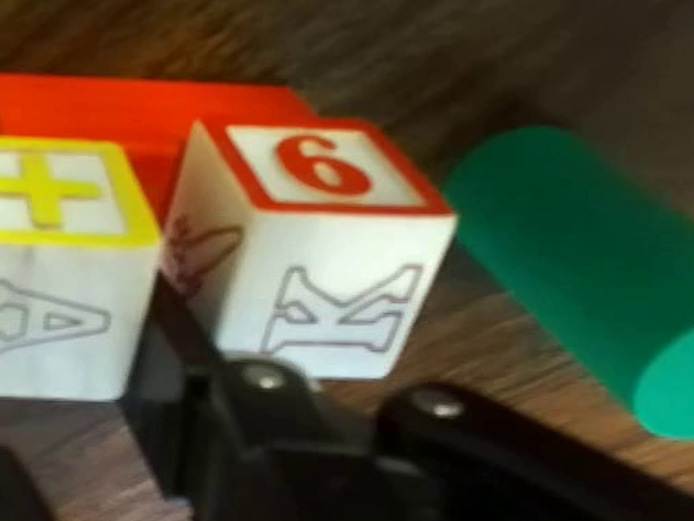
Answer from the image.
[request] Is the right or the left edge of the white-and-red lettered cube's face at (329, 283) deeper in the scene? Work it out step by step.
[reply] Normal (right, down, forward): (0.38, 0.56, -0.73)
Result: right
